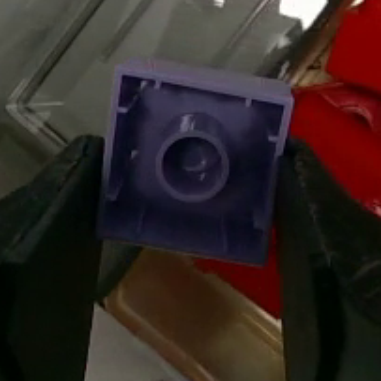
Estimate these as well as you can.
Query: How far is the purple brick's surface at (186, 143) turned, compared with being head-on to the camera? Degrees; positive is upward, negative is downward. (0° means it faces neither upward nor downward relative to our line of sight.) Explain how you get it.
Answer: Normal (right, down, forward): (-0.07, 0.24, -0.97)
Result: -10
